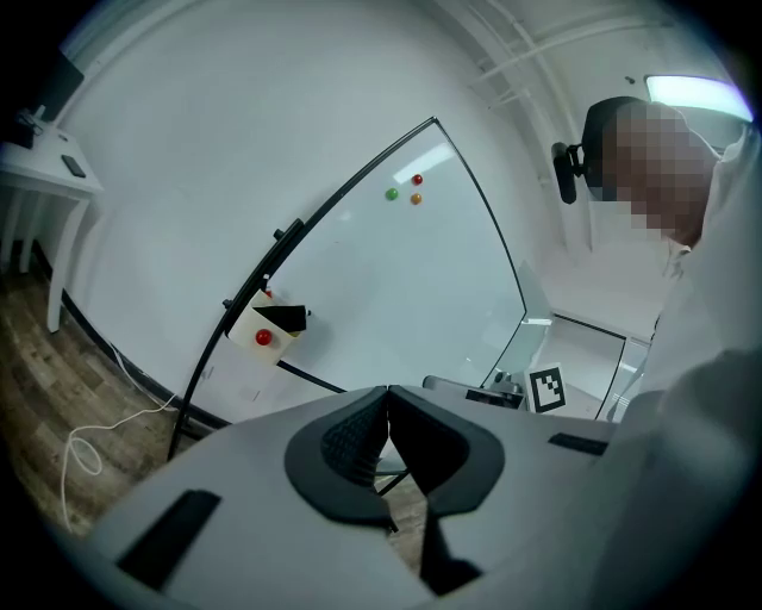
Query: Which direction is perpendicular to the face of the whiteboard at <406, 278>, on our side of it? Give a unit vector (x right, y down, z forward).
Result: [0.42, 0.26, -0.87]
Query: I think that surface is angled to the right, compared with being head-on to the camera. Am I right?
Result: Yes.
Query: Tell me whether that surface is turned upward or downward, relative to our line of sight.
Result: Down.
